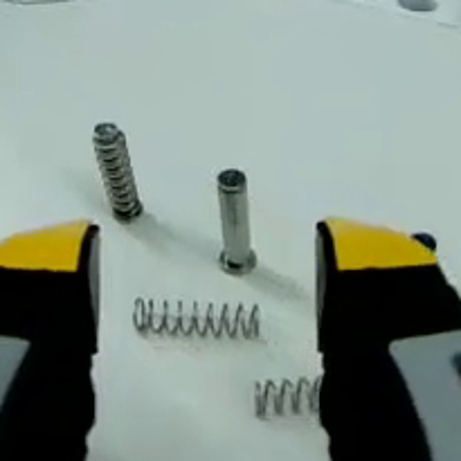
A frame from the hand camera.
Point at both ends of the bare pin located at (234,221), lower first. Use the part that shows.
(238,273) and (230,169)
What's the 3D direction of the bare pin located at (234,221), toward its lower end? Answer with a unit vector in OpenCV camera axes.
[0.05, 0.63, 0.78]
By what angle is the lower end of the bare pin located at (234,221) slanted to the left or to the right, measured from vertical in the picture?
4° to the right
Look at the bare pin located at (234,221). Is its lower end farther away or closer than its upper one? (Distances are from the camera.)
farther away
